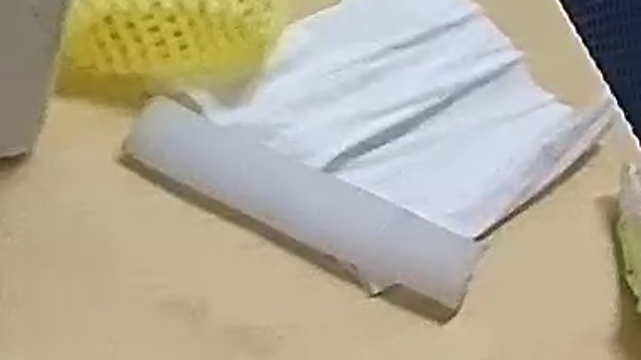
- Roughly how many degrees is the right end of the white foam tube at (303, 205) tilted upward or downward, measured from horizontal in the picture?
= 26° down
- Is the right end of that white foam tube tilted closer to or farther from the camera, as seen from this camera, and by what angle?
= 8° closer
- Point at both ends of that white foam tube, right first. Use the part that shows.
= (472, 282) and (138, 117)
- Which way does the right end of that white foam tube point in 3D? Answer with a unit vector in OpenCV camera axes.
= x=0.87, y=0.47, z=-0.13
